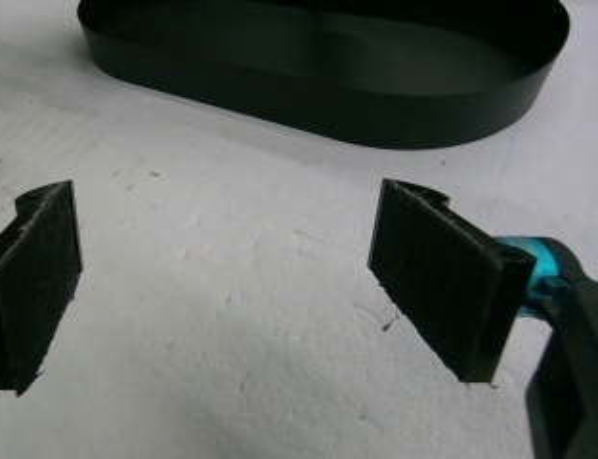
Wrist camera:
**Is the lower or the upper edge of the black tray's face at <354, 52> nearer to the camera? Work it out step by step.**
Normal (right, down, forward): [0.06, -0.64, -0.77]
Result: Lower

